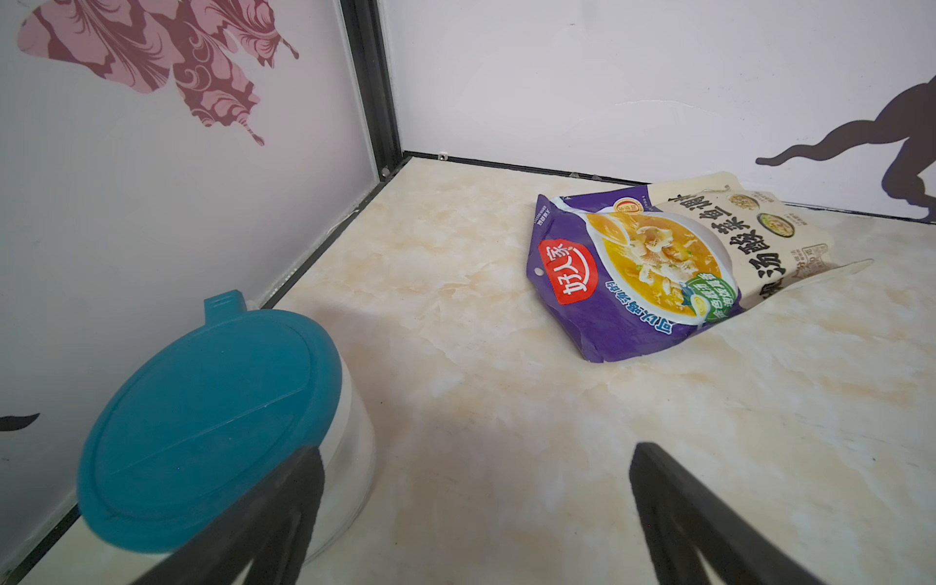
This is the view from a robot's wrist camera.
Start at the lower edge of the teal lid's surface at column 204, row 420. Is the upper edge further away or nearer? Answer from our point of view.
Further away.

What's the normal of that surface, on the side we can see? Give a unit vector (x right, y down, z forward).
(-0.01, -0.66, -0.75)

